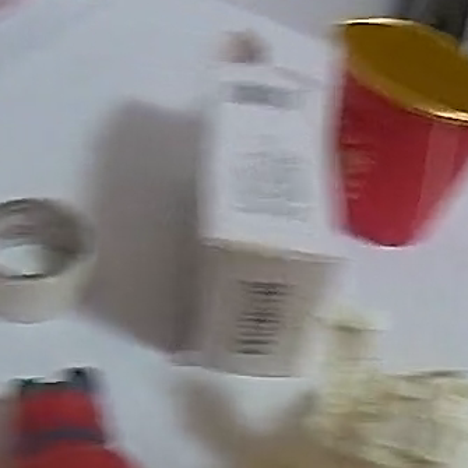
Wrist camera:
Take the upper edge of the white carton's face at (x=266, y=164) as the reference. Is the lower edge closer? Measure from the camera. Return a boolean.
true
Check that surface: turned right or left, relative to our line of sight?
right
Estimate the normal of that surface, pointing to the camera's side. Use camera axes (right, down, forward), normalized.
[0.20, -0.72, -0.66]
